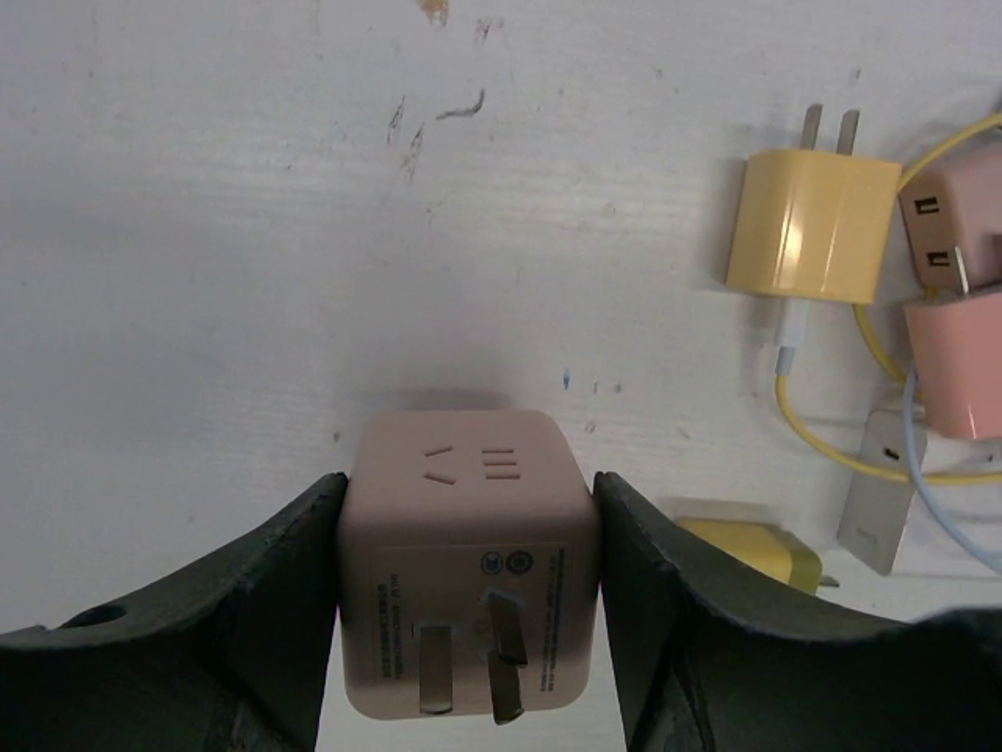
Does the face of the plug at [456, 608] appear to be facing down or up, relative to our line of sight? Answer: Down.
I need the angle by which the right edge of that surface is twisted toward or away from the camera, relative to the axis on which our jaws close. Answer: Away by 5°.
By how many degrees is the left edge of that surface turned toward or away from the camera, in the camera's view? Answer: Toward by 2°.
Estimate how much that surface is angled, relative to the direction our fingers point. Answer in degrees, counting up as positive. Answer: 31
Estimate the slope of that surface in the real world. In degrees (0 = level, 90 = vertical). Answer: 4°.
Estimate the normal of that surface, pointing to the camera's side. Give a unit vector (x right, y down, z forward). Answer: (0.09, 0.29, -0.95)
